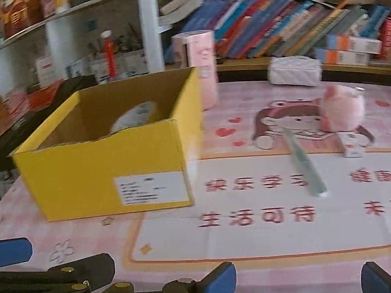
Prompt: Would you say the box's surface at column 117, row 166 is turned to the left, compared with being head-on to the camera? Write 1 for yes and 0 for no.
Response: 1

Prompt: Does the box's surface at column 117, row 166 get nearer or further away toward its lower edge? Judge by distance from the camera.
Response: Further away.

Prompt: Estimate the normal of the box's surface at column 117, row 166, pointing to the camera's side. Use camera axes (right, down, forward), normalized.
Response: x=-0.07, y=0.51, z=-0.86

